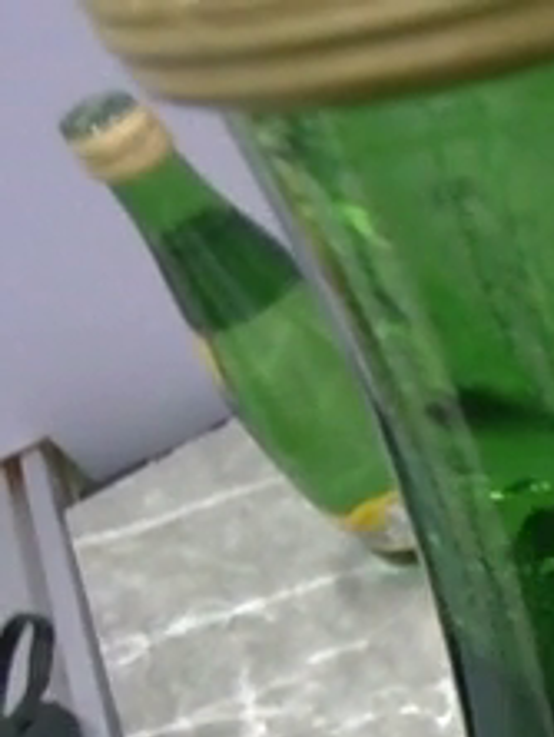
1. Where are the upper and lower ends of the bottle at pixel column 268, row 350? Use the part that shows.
column 102, row 94 and column 402, row 562
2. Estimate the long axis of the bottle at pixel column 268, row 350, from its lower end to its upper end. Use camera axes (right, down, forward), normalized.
x=-0.45, y=-0.85, z=-0.28
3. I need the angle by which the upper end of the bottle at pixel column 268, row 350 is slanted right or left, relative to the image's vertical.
33° left
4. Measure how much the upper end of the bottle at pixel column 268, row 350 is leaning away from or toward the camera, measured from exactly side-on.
16° toward
